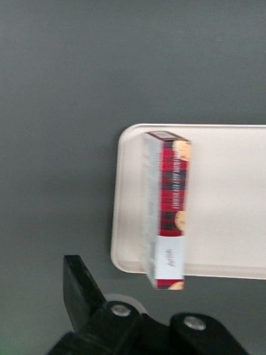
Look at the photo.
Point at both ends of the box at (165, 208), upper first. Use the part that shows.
(168, 131) and (161, 289)
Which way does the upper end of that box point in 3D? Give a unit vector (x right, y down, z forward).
[0.04, -0.97, -0.25]
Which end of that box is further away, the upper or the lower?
Lower.
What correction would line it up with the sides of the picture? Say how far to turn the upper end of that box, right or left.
Turn it left by 3 degrees.
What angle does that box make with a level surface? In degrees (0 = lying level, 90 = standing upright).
1 degree.
